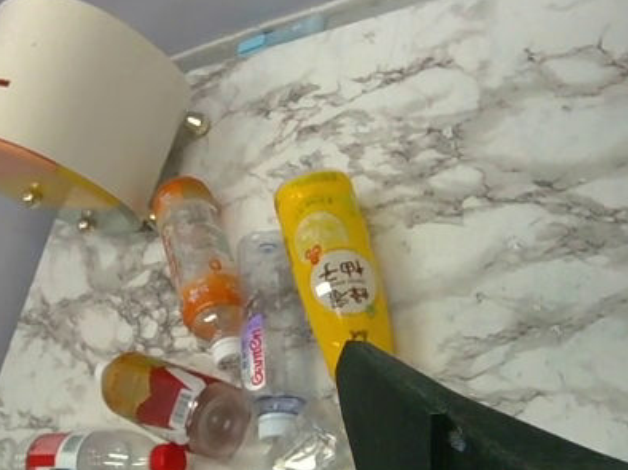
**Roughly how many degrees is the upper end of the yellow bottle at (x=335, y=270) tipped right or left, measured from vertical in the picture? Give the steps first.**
Ends: upper (x=306, y=173); lower (x=364, y=368)
Result: Left by 17 degrees.

